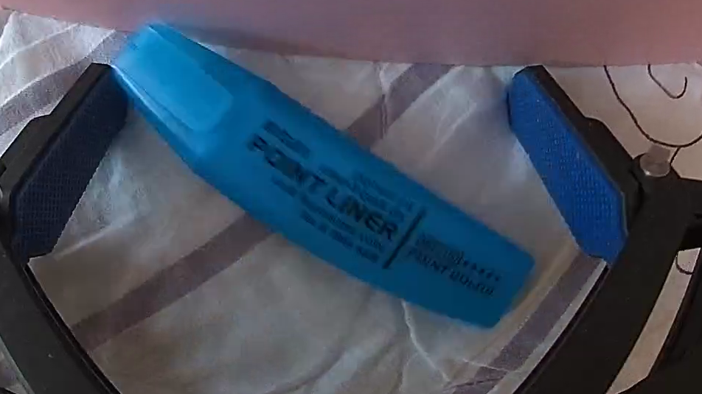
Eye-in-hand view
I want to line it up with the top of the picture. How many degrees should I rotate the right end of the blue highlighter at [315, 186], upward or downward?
turn it upward by 33°
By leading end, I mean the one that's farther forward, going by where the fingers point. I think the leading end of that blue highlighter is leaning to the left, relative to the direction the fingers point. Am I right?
yes
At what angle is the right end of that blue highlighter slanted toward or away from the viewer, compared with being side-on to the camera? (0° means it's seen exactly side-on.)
away from the viewer by 6°
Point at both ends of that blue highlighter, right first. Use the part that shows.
[521, 297] and [127, 42]
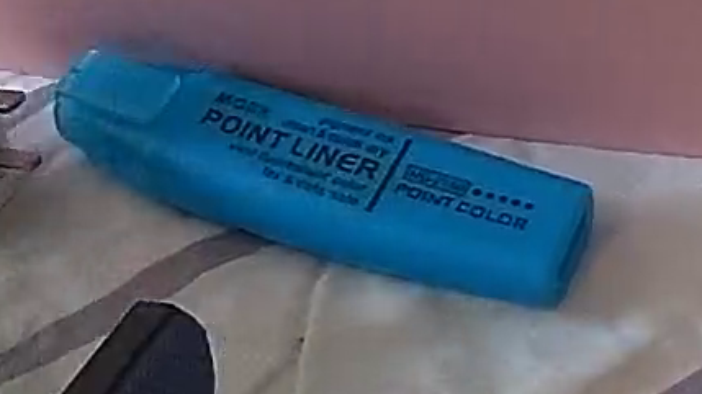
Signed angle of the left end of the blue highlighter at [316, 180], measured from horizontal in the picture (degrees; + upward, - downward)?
17
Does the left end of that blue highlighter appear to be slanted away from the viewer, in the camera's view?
yes
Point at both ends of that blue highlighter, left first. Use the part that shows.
[55, 94] and [583, 255]
